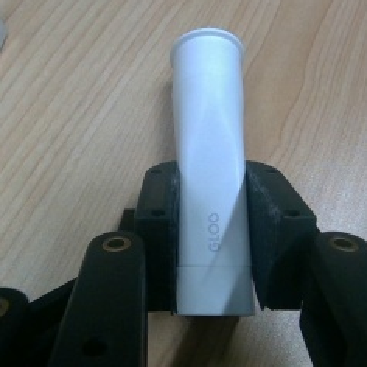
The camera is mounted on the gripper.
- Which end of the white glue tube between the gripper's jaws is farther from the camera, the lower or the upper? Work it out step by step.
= Ends: upper (203, 28); lower (215, 315)
Axis, lower to upper (right, down, forward): (-0.02, -0.95, 0.30)
Result: Upper.
